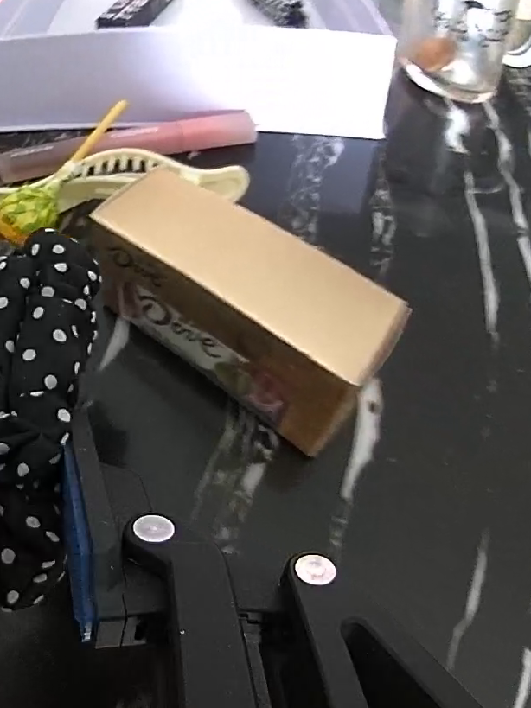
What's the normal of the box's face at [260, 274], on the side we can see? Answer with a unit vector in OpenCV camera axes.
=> x=0.13, y=-0.53, z=-0.84
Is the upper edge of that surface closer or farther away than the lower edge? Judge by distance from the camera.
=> Farther away.
